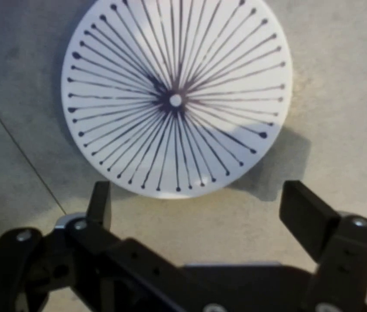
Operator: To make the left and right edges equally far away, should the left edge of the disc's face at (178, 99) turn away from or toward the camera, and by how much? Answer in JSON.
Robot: {"turn": "away", "degrees": 6}
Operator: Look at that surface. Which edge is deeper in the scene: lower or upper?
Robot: the lower edge
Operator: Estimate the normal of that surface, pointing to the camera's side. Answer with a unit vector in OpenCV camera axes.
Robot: (0.11, 0.38, -0.92)
